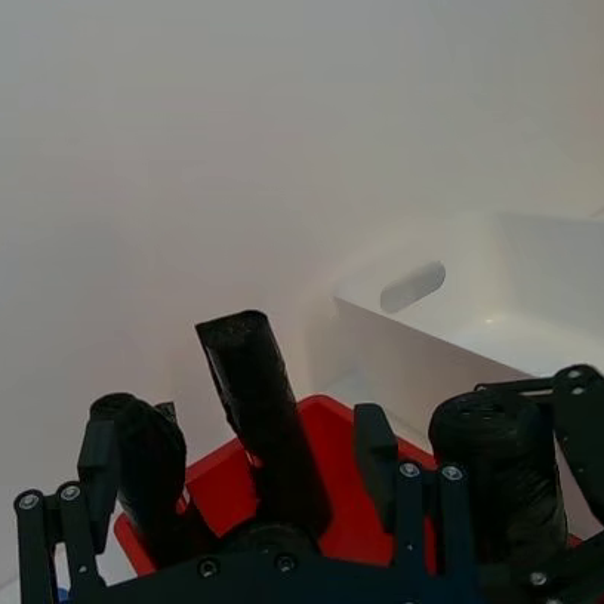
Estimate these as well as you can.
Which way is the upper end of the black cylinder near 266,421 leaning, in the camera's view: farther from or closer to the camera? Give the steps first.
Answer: Ends: upper 227,314; lower 309,540
Axis, lower to upper (right, down, forward): (-0.28, -0.88, -0.39)
Result: Closer
